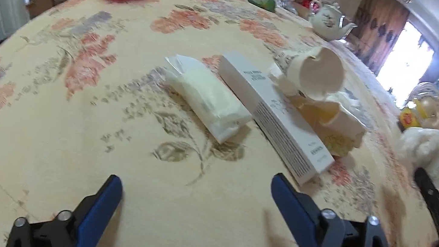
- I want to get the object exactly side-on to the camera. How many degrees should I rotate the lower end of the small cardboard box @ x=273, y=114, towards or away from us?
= turn it away from us by 26 degrees
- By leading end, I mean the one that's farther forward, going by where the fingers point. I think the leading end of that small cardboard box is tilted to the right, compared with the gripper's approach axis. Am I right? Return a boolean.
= false
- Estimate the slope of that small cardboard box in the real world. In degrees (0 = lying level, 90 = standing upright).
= 1 degree
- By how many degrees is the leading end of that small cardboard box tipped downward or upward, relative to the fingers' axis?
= upward by 39 degrees
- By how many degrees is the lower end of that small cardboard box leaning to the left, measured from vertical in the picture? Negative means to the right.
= -37
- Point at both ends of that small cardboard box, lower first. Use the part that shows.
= x=316, y=176 and x=223, y=55
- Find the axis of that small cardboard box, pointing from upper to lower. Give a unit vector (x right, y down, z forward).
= [0.45, 0.75, -0.48]
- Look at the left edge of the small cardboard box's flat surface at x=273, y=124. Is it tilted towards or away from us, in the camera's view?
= away from us
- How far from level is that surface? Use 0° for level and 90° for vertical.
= 86 degrees
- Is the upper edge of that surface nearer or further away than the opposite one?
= nearer
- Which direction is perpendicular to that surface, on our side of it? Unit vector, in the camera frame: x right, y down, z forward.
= [-0.83, 0.17, -0.53]
